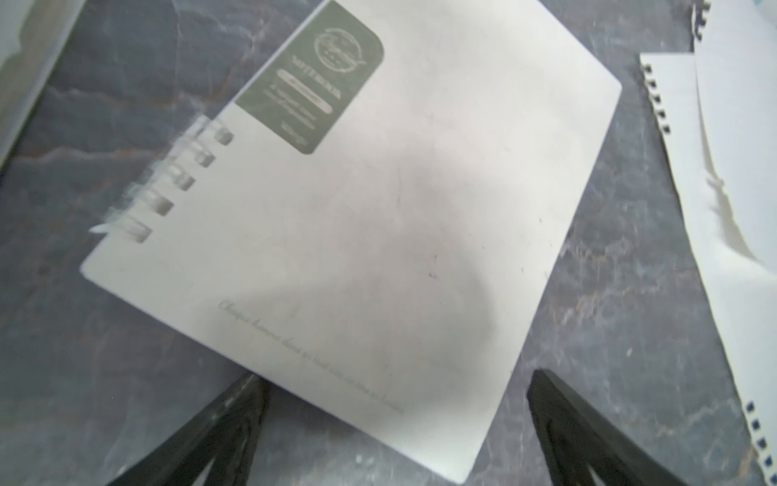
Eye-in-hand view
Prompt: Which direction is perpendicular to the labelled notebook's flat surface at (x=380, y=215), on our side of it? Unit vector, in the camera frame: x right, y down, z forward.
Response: x=0.24, y=-0.11, z=-0.96

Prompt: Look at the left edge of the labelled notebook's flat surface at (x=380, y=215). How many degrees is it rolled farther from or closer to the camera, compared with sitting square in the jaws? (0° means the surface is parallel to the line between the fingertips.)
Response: 15° closer to the camera

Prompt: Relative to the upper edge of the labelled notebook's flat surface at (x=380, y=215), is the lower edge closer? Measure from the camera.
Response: yes

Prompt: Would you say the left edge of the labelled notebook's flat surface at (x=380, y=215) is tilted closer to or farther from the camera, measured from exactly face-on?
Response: closer to the camera

